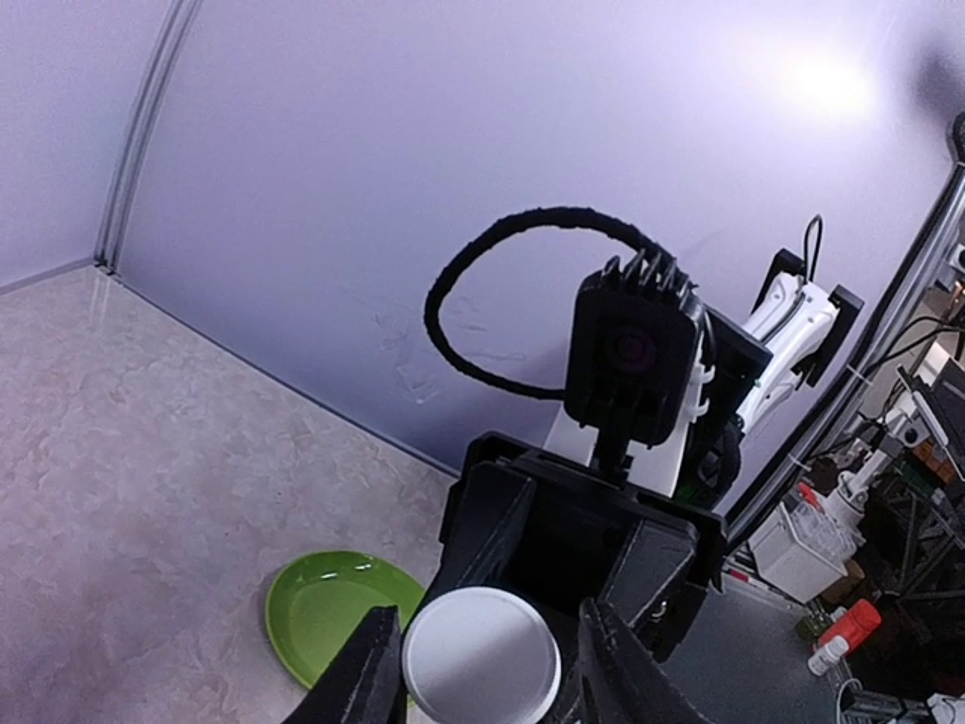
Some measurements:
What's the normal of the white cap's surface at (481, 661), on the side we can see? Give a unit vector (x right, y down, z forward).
[-0.02, -0.53, -0.85]
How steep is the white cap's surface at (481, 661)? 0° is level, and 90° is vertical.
43°
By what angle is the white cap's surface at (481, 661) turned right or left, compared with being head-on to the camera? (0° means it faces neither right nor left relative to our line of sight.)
left by 1°
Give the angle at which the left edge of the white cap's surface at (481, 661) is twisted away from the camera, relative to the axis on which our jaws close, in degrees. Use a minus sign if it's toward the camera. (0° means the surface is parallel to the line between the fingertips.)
0
